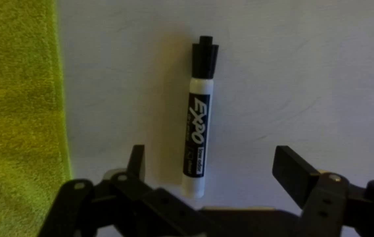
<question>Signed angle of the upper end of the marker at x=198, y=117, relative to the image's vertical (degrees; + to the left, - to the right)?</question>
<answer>-4</answer>
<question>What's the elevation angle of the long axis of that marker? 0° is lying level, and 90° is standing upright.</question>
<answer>0°</answer>
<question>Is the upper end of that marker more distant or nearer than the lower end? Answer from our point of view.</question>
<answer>Nearer</answer>
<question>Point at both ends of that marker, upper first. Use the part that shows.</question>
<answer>x=204, y=35 and x=192, y=197</answer>
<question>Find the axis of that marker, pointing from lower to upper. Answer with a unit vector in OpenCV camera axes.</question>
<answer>(0.06, -0.96, -0.28)</answer>
